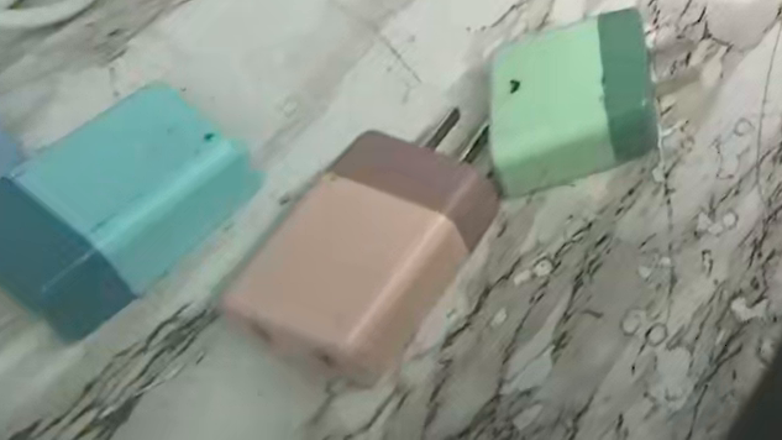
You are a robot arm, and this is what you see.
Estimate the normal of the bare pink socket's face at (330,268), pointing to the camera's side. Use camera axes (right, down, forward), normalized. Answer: x=-0.33, y=-0.39, z=-0.86
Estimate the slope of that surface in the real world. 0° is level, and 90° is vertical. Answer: 5 degrees.
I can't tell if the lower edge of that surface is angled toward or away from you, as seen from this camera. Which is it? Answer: Toward me.
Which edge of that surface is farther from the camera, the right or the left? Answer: The left edge.
